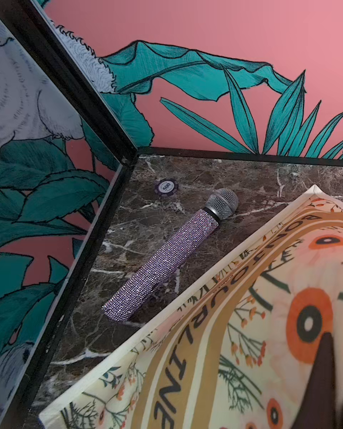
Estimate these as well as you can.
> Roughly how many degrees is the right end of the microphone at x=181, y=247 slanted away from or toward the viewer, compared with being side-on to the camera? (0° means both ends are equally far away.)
2° away from the viewer
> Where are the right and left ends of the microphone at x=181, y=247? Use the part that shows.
x=235, y=194 and x=108, y=317
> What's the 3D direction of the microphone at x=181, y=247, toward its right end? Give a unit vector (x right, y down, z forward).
(0.71, -0.70, 0.08)
